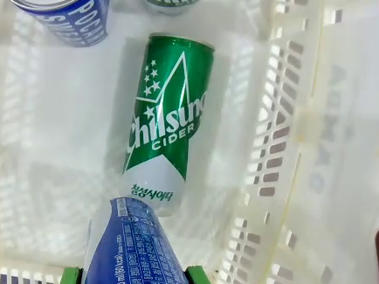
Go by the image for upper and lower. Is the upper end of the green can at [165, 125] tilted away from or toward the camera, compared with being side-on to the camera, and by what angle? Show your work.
Ends: upper [182, 37]; lower [147, 213]
Axis, lower to upper (right, down, forward): [0.21, -0.97, -0.10]
Result: 4 degrees toward
